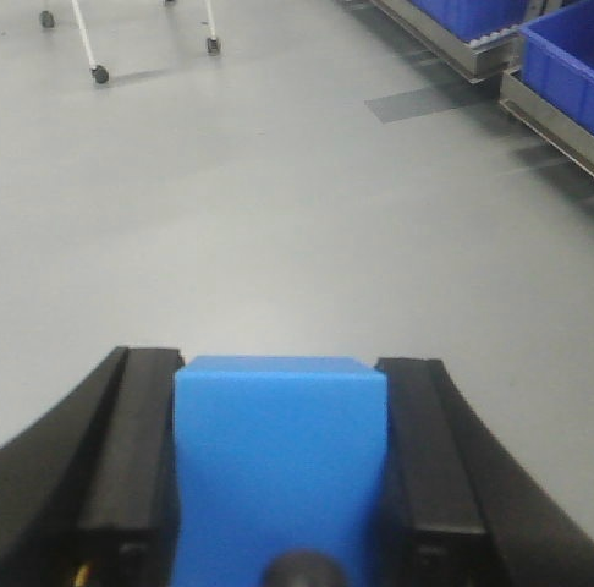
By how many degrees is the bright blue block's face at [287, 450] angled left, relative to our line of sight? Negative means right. -4
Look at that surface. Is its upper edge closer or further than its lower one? closer
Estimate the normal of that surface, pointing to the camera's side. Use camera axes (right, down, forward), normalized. (0.08, 0.14, -0.99)
